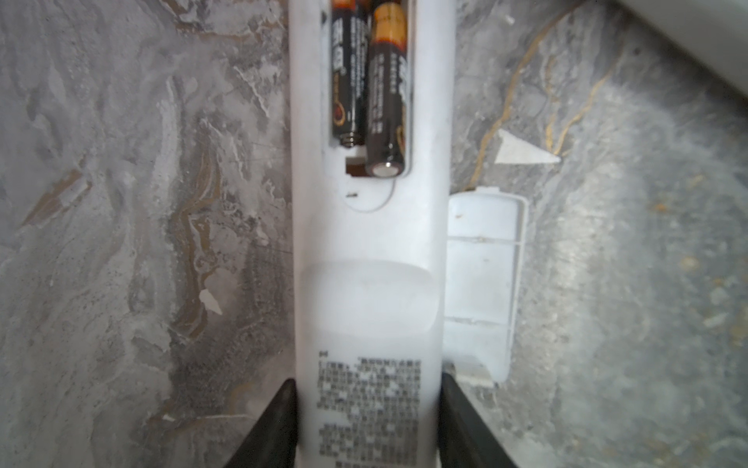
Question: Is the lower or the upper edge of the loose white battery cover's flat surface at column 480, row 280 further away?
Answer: The lower edge

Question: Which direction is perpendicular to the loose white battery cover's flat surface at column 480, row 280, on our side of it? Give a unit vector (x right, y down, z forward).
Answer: x=-0.19, y=0.09, z=-0.98

